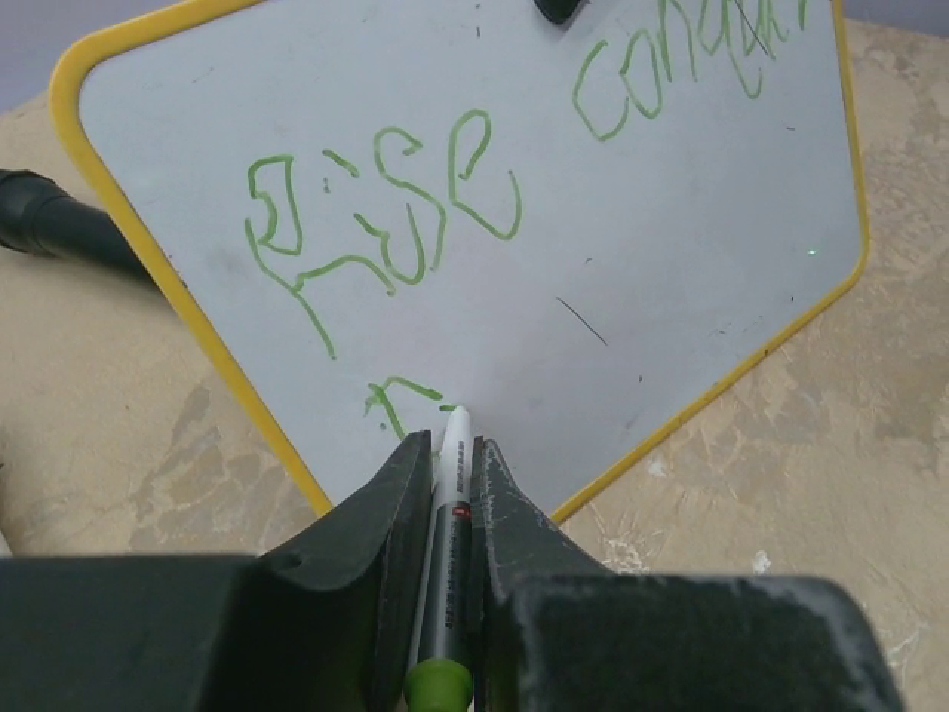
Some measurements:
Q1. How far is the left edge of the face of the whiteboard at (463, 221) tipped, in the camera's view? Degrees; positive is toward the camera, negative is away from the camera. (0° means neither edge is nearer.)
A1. 25

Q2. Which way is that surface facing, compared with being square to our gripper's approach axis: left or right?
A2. Right

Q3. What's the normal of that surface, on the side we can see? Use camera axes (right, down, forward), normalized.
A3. x=0.44, y=0.18, z=-0.88

